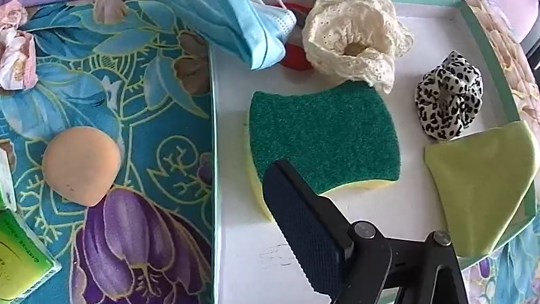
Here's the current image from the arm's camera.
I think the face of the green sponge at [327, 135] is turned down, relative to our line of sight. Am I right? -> no
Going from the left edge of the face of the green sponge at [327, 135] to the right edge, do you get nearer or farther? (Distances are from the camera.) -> farther
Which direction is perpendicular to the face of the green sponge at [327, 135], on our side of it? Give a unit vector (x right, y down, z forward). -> (0.20, -0.32, -0.92)
